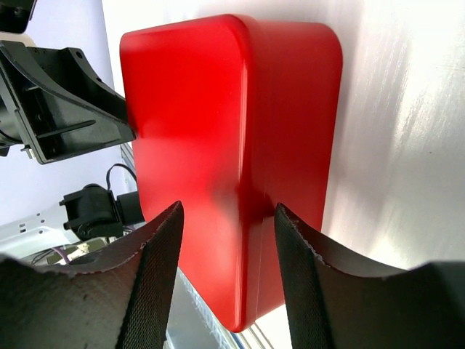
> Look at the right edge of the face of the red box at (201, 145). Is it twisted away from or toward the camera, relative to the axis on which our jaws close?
toward the camera
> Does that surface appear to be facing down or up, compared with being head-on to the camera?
down
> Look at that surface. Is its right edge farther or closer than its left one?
closer
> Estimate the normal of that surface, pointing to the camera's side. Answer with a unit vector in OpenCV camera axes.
x=-0.82, y=0.22, z=-0.53
